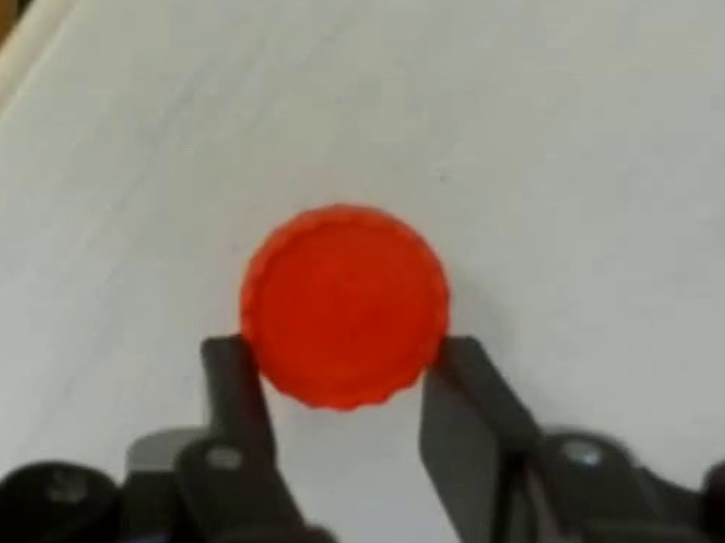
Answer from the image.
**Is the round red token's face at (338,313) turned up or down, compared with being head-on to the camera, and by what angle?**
Down by 9°.

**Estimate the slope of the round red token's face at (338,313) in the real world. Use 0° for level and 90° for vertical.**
8°.

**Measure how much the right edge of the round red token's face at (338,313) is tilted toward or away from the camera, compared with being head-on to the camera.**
Away by 4°.

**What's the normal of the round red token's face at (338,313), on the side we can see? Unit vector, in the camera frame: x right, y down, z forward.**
[0.09, 0.11, -0.99]

